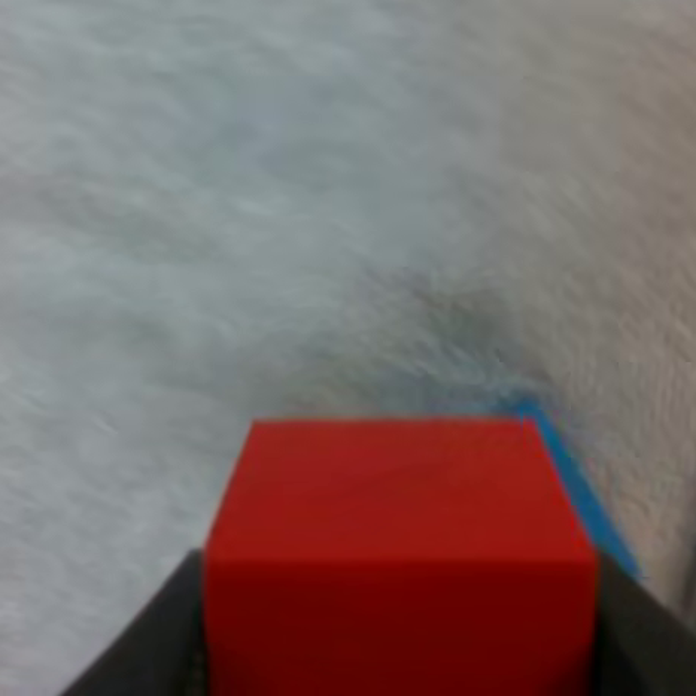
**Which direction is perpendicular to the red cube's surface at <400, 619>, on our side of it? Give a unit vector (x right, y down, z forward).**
x=-0.01, y=0.16, z=-0.99

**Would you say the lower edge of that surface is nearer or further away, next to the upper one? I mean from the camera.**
further away

